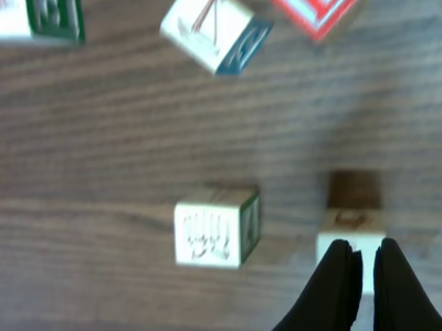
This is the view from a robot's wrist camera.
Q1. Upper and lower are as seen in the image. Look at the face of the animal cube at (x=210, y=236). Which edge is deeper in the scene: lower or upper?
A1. the lower edge

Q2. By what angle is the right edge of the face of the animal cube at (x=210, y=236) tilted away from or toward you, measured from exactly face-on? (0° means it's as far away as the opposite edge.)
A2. 27 degrees toward me

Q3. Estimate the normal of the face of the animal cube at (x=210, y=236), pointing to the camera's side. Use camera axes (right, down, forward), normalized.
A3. x=-0.41, y=0.22, z=-0.88

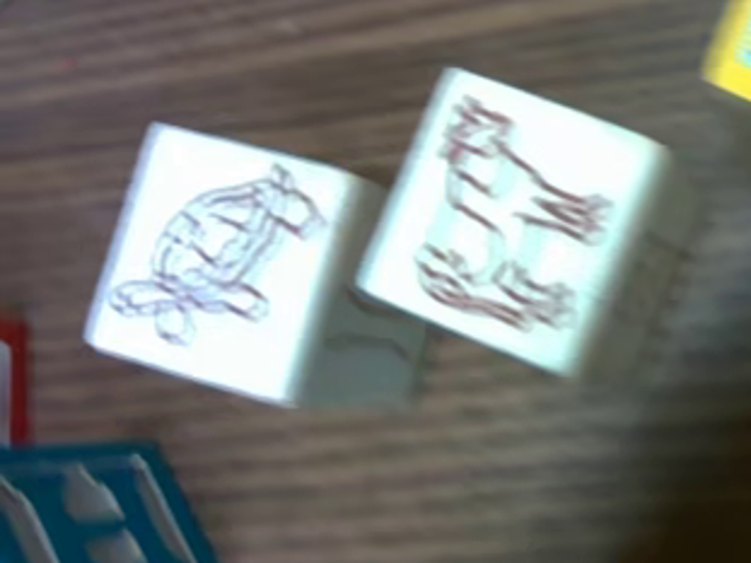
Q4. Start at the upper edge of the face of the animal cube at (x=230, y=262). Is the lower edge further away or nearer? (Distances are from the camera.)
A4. nearer

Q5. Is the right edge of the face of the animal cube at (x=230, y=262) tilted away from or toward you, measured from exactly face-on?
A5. toward me

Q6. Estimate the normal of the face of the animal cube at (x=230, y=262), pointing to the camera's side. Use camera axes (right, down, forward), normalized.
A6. x=-0.54, y=-0.13, z=-0.83

